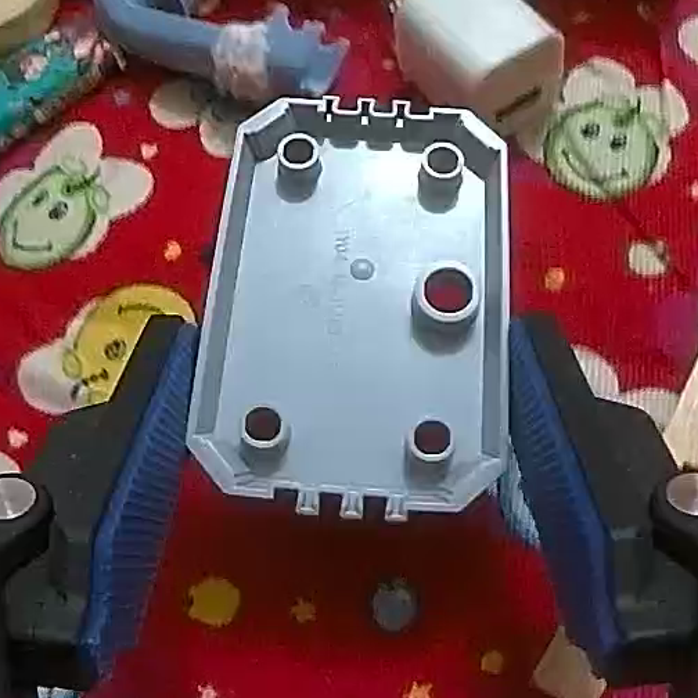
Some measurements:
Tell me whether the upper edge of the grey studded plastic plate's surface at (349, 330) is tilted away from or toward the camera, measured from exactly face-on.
Away from the camera.

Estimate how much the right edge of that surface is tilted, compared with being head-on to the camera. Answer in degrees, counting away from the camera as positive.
-1

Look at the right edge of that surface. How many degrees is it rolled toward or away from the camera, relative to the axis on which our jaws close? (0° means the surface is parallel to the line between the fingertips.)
1 deg toward the camera.

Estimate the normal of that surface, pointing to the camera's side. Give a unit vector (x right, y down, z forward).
x=-0.02, y=-0.35, z=-0.94

